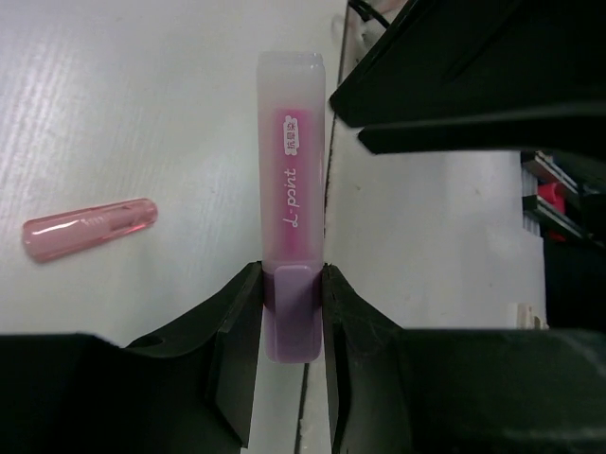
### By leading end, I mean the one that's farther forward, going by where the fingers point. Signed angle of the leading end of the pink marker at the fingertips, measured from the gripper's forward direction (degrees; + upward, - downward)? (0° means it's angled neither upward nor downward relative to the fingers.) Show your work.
Ends: upper (290,52); lower (296,362)
Axis, lower to upper (right, down, forward): [-0.01, -0.98, -0.20]
Fingers: [0.00, -0.76, 0.65]
Result: 51

